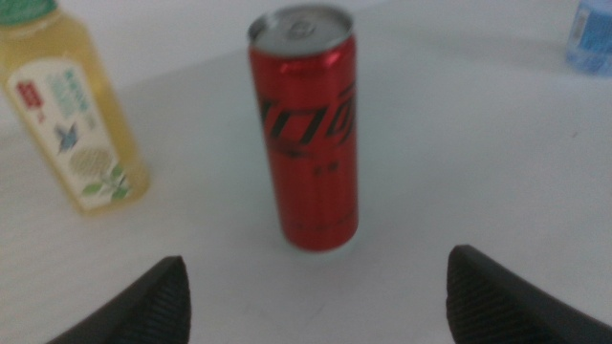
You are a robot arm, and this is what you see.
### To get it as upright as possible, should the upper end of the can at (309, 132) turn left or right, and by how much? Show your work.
Ends: upper (291, 5); lower (326, 250)
Axis, lower to upper (right, down, forward): [-0.12, -0.74, -0.67]
Up: [-0.12, -0.76, -0.63]
Result: 0°

